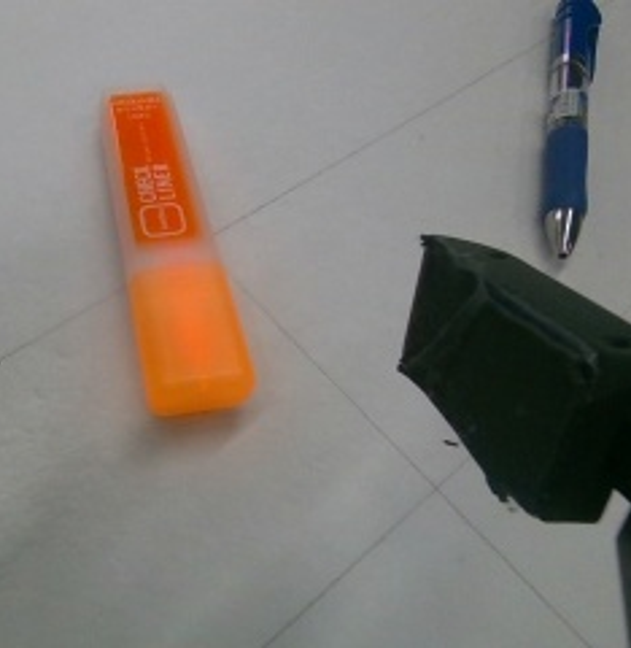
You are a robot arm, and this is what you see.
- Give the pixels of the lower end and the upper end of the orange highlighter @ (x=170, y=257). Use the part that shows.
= (x=208, y=414) and (x=129, y=91)
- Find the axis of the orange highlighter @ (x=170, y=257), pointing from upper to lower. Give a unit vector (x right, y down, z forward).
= (0.31, 0.84, -0.45)
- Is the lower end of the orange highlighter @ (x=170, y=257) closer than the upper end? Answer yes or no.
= yes
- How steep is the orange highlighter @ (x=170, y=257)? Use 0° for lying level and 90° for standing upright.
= 1 deg
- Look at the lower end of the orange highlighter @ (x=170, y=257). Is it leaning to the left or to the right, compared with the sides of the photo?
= right
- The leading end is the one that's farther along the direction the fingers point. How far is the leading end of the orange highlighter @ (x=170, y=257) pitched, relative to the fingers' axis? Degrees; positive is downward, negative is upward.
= -41
